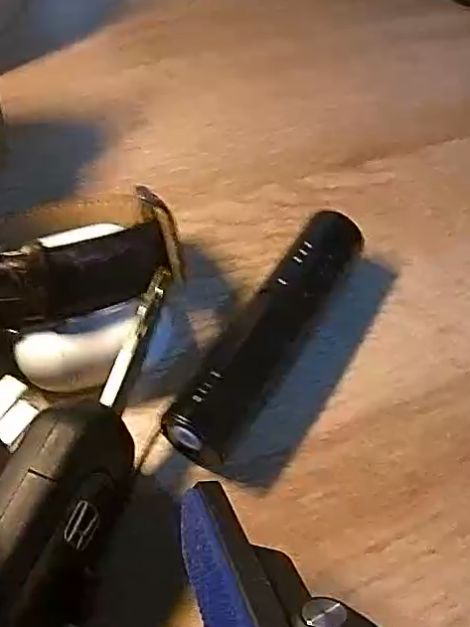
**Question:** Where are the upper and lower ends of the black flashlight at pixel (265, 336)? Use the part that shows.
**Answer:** (344, 214) and (180, 454)

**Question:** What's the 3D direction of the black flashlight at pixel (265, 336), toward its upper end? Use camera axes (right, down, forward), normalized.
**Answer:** x=0.52, y=-0.70, z=0.49

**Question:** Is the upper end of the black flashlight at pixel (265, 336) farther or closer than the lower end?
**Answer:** farther

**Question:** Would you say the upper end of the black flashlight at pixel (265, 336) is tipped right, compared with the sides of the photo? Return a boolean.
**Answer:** true

